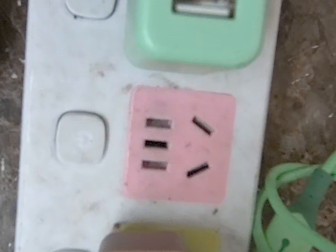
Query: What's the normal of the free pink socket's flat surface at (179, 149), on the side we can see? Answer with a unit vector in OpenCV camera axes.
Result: (0.16, 0.16, -0.97)
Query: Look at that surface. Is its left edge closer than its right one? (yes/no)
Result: Yes
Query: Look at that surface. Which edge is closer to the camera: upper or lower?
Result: Upper
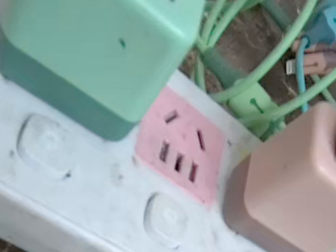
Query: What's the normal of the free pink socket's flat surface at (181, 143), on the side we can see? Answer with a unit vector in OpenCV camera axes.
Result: (0.56, -0.48, -0.68)
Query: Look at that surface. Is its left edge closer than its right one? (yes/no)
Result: Yes
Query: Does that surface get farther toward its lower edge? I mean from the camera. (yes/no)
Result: No
